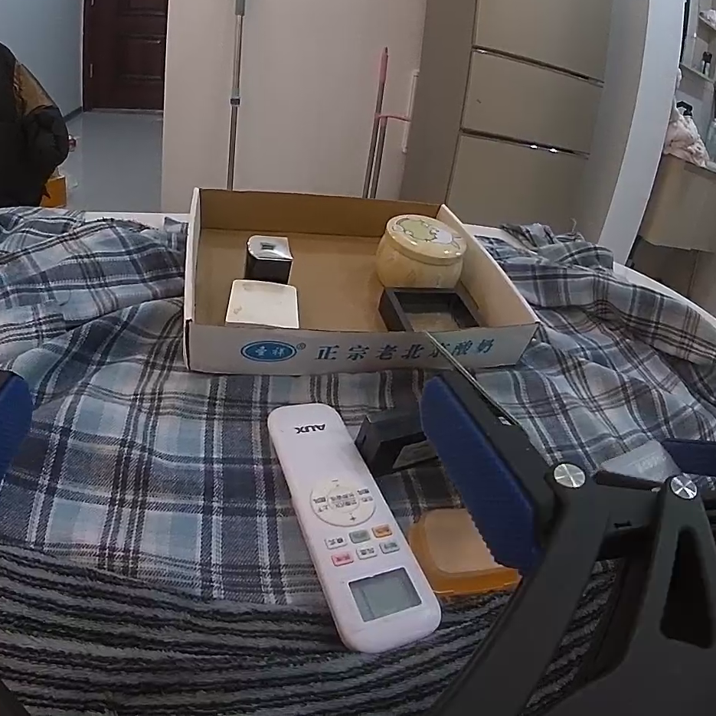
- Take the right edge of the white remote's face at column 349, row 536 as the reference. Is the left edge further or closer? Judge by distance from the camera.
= closer
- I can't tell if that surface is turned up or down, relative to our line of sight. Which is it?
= up
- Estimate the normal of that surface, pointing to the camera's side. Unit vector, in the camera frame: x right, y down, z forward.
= (0.16, -0.81, -0.56)
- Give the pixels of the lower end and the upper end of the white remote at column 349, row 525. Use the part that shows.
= column 400, row 647 and column 295, row 400
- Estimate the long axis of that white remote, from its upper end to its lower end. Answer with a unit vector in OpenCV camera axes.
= (0.39, 0.57, -0.73)
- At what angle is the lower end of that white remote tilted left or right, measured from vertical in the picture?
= right by 23°
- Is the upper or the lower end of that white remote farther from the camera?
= upper
